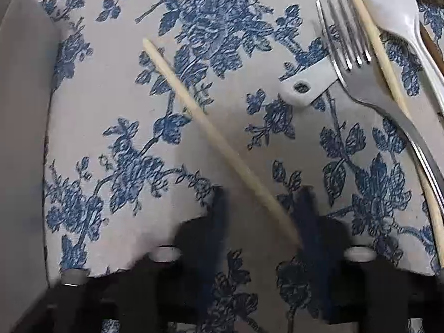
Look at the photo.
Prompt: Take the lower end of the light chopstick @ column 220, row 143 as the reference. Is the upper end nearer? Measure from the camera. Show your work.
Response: Ends: upper column 142, row 39; lower column 302, row 243
Axis, lower to upper (right, down, forward): [-0.60, -0.76, 0.25]
Result: no

